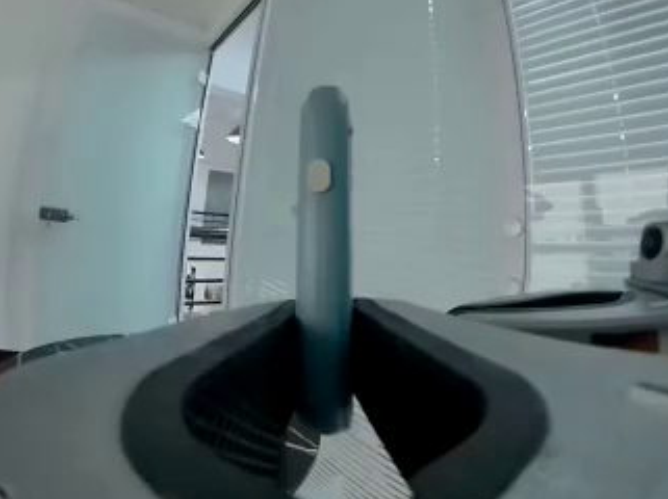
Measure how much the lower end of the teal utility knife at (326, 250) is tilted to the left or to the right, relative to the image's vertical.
Left by 1 degree
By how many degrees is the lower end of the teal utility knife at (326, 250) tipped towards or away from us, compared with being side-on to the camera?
Away by 5 degrees
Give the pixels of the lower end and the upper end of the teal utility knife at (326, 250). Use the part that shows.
(322, 431) and (330, 86)
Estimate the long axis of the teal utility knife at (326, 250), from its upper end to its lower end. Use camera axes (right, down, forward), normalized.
[-0.02, 1.00, 0.06]
